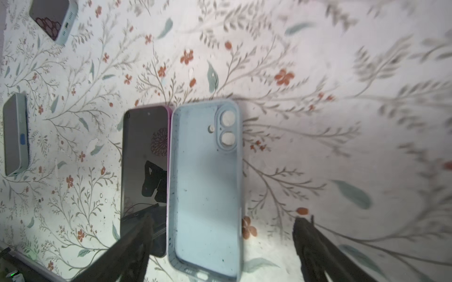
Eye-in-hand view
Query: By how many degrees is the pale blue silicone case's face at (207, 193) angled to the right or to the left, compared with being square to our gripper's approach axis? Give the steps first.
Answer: Normal (right, down, forward): [-0.38, -0.06, -0.92]
Fingers: [0.00, -0.46, 0.89]
Result: 26 degrees left
